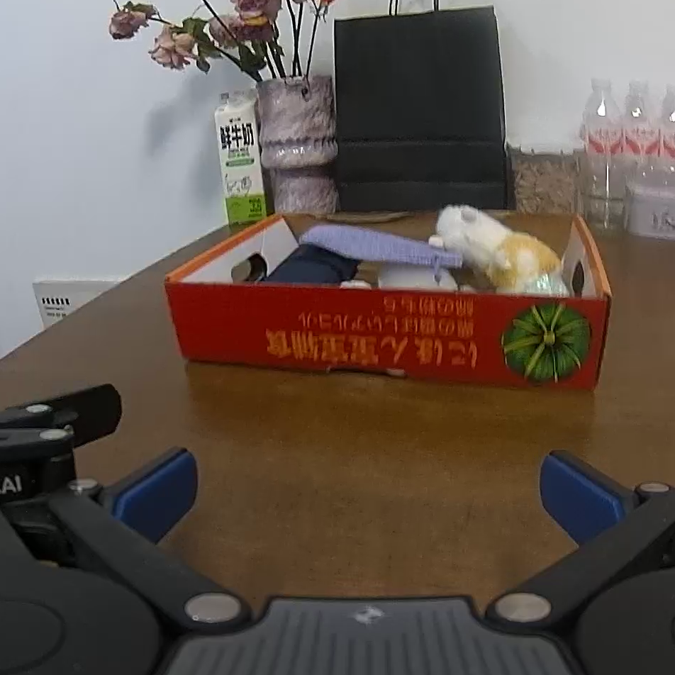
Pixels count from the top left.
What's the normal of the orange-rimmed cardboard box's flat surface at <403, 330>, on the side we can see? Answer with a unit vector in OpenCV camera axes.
x=-0.32, y=0.48, z=-0.82
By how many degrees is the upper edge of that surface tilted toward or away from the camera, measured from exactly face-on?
29° toward the camera.
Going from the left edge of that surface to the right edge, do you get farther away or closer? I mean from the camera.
Closer.
